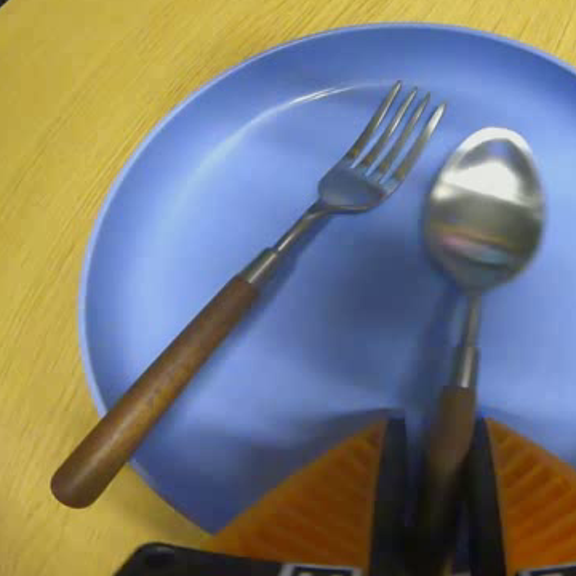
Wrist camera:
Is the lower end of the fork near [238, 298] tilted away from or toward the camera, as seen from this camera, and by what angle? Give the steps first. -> Ends: lower [62, 503]; upper [440, 101]
Axis, upper to lower (right, down, forward): x=-0.61, y=0.74, z=-0.28
Result: toward by 16 degrees
